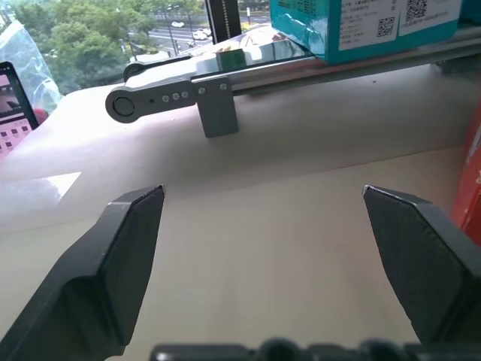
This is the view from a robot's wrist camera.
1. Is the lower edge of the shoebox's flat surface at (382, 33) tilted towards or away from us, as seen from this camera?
Away from us
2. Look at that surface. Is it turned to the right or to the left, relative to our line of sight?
To the right
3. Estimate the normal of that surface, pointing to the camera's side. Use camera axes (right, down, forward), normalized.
(0.16, 0.52, -0.84)
